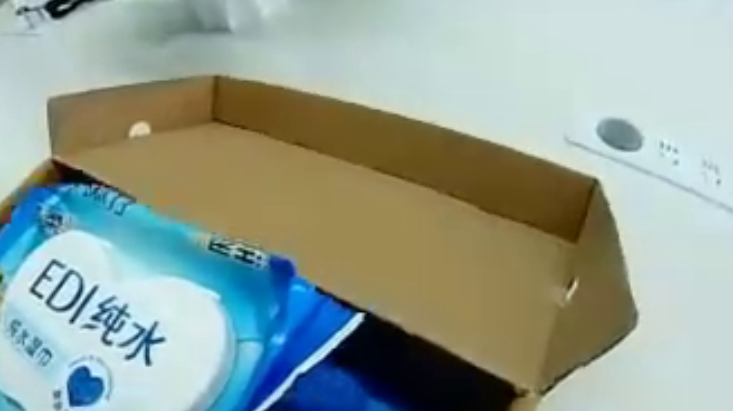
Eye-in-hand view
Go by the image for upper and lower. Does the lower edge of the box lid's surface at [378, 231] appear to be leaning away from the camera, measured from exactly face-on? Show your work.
Normal (right, down, forward): x=0.17, y=-0.92, z=-0.36
Result: No.
